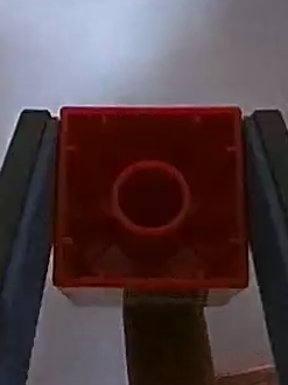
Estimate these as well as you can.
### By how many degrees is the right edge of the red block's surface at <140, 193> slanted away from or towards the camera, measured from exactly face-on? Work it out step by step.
Normal (right, down, forward): (0.05, -0.07, -1.00)
Result: away by 3 deg

